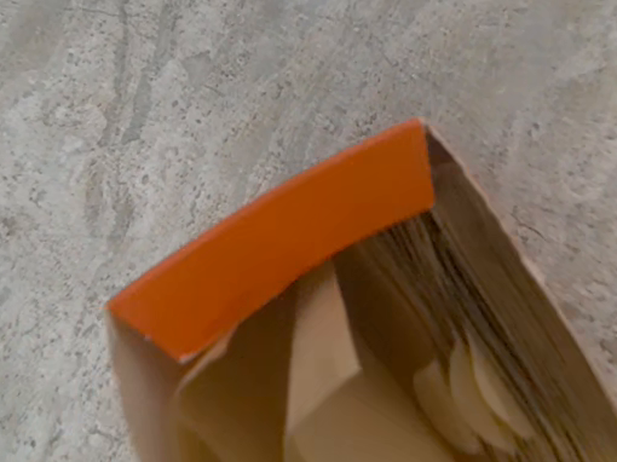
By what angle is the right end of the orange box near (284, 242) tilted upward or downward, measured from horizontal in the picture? 32 deg upward
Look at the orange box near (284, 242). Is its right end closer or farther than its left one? Closer
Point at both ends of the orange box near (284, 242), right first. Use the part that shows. (435, 148) and (124, 341)
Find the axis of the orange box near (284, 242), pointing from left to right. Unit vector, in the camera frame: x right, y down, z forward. (0.86, -0.49, -0.16)
